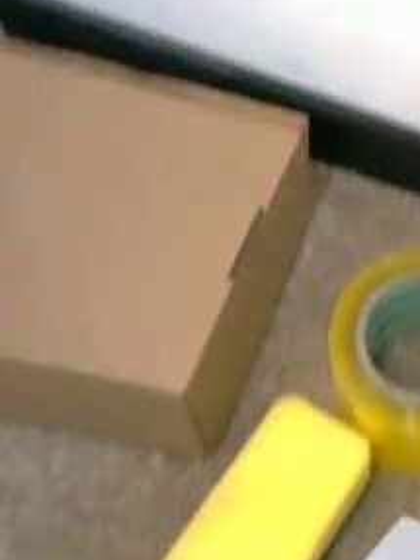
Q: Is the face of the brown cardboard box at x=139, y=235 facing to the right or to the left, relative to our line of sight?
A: To the left.
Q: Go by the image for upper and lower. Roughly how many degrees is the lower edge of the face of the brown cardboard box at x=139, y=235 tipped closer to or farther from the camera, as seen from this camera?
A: 43° closer to the camera.
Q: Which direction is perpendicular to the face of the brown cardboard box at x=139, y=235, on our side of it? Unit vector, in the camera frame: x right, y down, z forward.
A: (-0.12, -0.64, -0.76)
